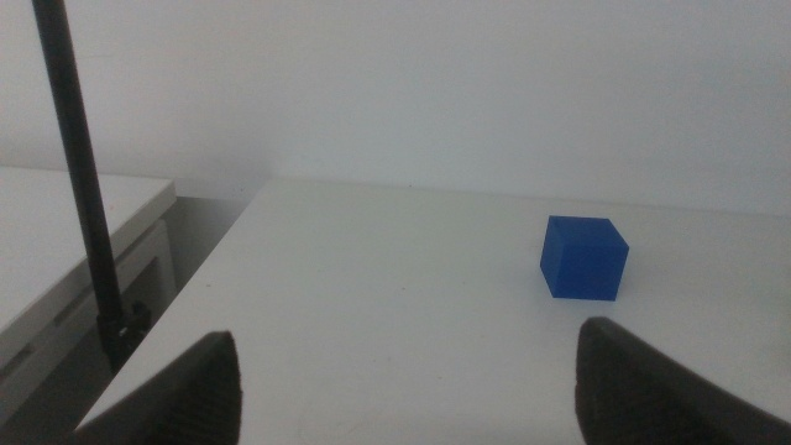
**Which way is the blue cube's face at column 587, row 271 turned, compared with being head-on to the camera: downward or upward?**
downward

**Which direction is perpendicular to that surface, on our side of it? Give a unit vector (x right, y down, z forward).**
x=-0.08, y=0.52, z=-0.85

